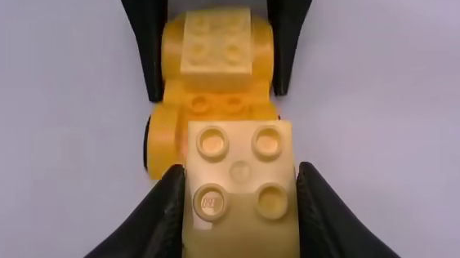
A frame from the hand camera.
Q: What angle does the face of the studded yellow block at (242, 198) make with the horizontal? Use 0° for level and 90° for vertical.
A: 4°
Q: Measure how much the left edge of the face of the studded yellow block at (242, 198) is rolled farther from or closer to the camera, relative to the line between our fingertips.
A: closer to the camera by 1°
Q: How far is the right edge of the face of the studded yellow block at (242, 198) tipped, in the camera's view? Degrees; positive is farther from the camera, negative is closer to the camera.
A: 0
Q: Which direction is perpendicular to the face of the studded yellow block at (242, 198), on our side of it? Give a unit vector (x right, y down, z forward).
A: [-0.03, -0.28, -0.96]
